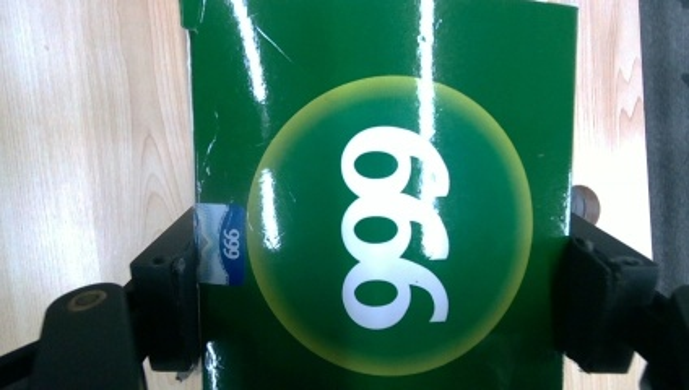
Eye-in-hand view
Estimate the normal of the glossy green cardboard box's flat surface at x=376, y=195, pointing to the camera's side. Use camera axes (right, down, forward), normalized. x=0.05, y=0.09, z=-0.99
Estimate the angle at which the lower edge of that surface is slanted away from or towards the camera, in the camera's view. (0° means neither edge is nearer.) Away by 6 degrees.
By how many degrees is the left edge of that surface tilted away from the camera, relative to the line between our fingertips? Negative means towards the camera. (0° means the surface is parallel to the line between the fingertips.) -2
